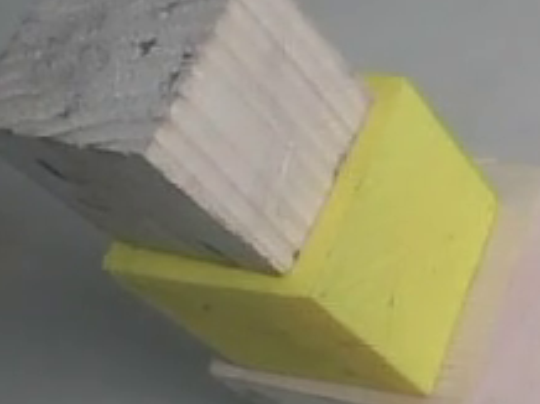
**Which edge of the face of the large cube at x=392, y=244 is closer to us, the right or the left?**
left

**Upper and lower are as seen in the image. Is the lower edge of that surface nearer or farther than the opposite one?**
farther

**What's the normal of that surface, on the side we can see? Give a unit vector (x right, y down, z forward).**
(0.76, 0.13, -0.64)

